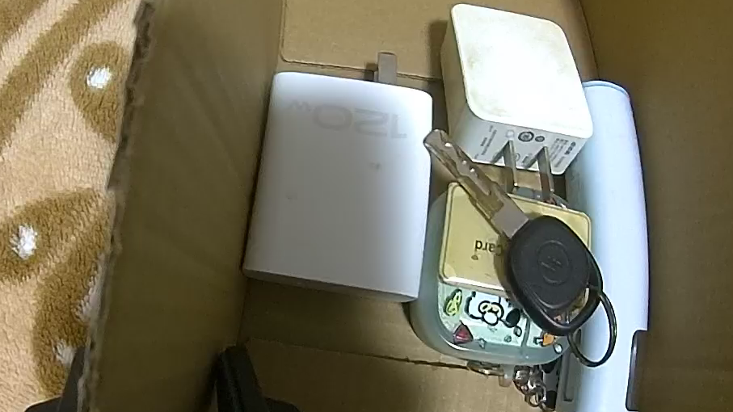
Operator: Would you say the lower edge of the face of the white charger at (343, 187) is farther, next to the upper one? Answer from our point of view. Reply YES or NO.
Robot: NO
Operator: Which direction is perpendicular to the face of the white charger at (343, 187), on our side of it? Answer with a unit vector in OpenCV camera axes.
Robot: (0.12, -0.24, -0.96)
